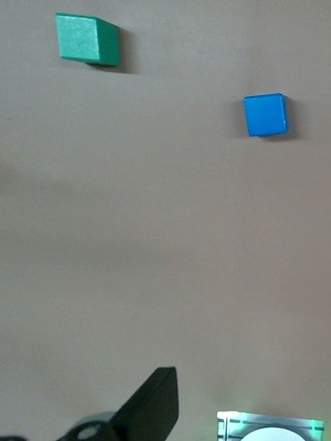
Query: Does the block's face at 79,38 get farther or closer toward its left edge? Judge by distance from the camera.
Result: farther
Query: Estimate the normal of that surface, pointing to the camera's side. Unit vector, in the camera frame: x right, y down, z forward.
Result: (-0.35, 0.26, -0.90)
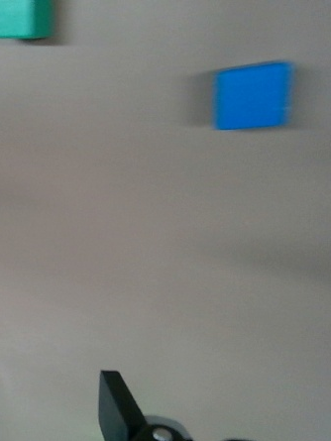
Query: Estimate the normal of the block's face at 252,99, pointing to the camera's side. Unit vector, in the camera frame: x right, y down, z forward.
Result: (-0.15, 0.39, -0.91)
